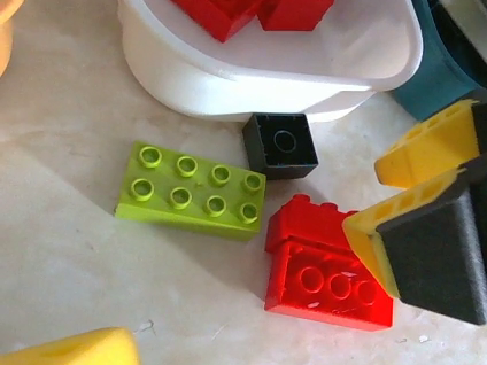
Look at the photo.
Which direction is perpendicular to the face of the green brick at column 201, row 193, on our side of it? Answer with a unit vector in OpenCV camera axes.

[0.32, -0.37, -0.87]

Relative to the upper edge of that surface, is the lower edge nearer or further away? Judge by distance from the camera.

Nearer

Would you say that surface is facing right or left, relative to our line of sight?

Right

